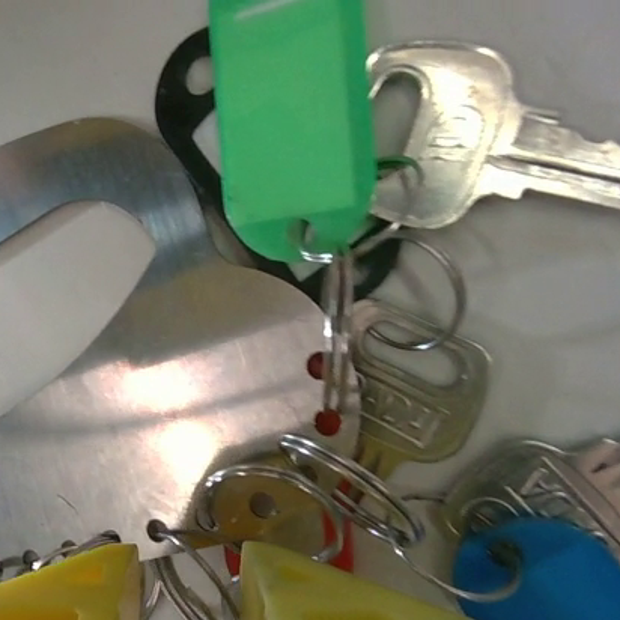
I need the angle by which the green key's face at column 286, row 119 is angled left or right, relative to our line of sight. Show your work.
Normal (right, down, forward): [-0.30, 0.02, -0.95]
Result: Left by 21°.
